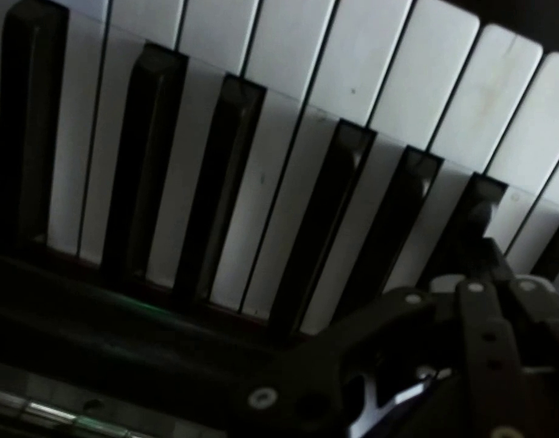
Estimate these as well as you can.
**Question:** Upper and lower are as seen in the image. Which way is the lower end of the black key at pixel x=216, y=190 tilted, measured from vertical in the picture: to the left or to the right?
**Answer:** To the left

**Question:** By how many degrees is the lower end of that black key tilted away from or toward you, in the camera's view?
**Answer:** 30° away from me

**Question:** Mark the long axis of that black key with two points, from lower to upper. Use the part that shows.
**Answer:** x=188, y=302 and x=243, y=79

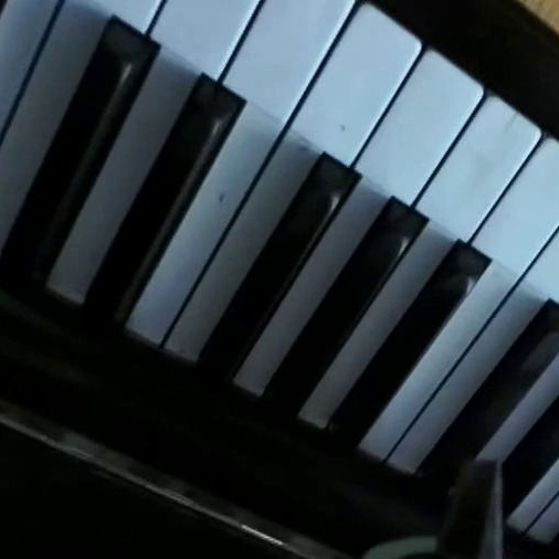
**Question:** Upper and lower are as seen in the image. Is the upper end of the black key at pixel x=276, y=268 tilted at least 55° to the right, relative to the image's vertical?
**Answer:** No

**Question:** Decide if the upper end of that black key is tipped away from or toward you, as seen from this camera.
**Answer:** Toward me

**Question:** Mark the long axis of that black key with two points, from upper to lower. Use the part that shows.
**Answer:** x=340, y=162 and x=211, y=375

